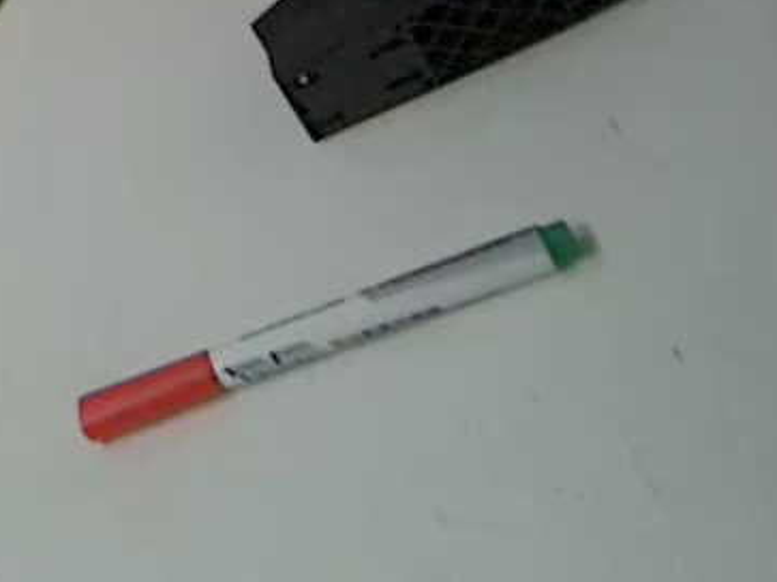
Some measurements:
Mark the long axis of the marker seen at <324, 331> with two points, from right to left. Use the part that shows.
<587, 231> and <80, 423>

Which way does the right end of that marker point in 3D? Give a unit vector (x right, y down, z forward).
[0.91, -0.40, -0.07]

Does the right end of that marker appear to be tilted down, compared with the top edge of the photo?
No

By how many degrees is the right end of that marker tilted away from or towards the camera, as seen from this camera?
7 degrees towards

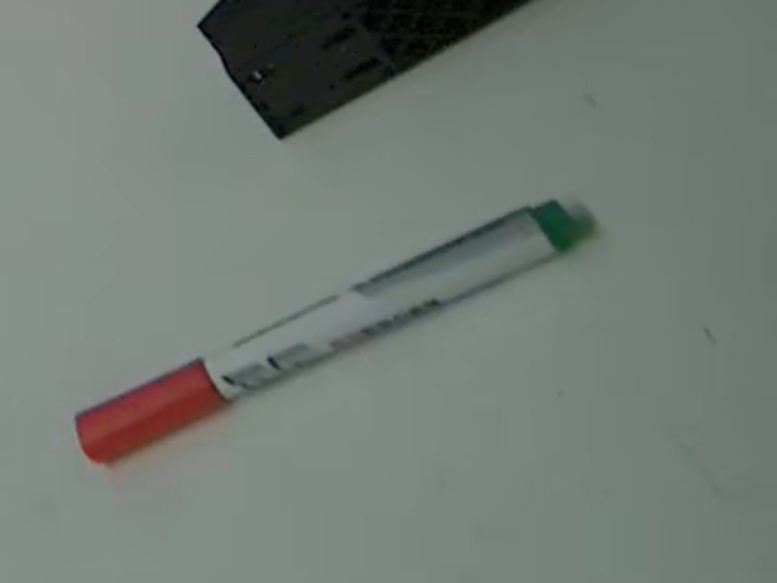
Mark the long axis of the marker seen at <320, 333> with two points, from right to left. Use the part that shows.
<584, 208> and <79, 447>

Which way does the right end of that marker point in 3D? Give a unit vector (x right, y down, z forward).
[0.86, -0.51, -0.05]

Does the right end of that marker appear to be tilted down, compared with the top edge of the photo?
No

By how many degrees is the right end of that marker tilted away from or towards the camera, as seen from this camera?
6 degrees towards

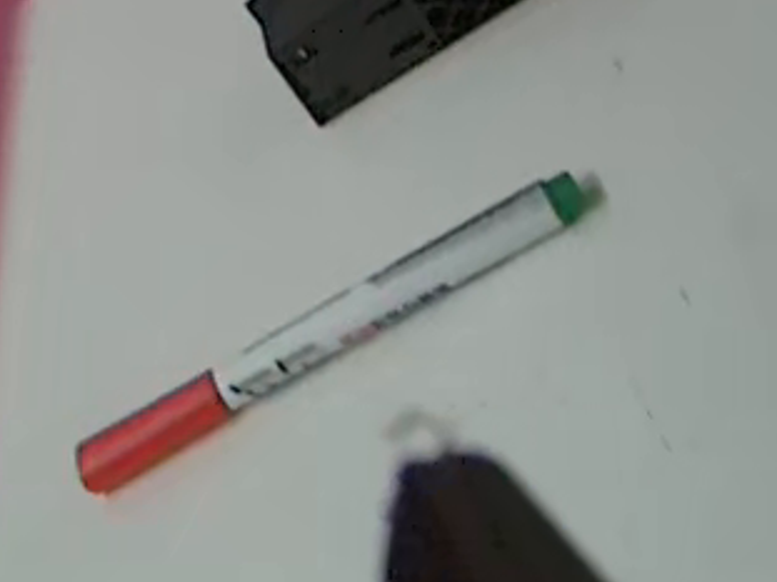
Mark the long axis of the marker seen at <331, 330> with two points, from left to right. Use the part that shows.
<79, 476> and <587, 181>

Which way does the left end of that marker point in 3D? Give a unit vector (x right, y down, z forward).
[-0.86, 0.49, 0.12]

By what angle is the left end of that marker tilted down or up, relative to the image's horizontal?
30 degrees down

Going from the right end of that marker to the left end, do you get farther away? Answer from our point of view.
Yes

